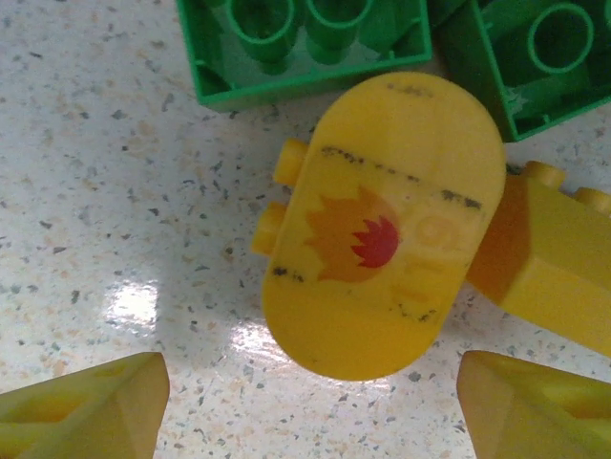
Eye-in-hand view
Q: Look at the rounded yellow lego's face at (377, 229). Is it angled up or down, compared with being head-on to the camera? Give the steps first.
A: Normal (right, down, forward): [0.01, 0.20, -0.98]
Result: Down.
